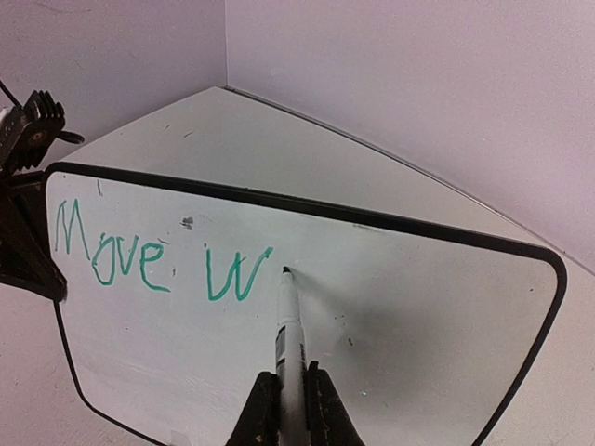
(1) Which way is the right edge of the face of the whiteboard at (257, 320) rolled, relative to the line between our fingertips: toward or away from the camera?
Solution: toward
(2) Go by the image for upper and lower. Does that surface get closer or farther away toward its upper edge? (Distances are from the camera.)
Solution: closer
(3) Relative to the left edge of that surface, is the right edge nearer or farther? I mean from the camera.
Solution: nearer
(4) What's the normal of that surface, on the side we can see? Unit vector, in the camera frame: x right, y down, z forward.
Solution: [-0.17, 0.22, -0.96]
